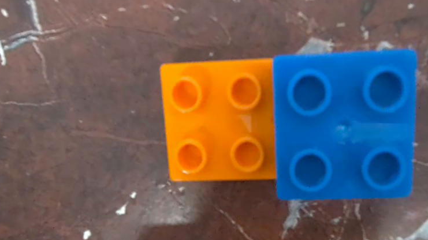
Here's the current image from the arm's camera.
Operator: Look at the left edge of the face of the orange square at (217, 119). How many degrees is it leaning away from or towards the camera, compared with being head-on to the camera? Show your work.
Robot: Normal (right, down, forward): x=-0.21, y=0.10, z=-0.97
Result: 12° away from the camera
